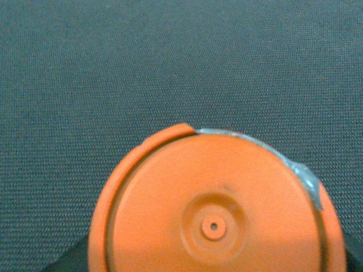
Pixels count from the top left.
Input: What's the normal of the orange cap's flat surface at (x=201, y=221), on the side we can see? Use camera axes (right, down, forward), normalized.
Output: [-0.02, -0.26, -0.97]
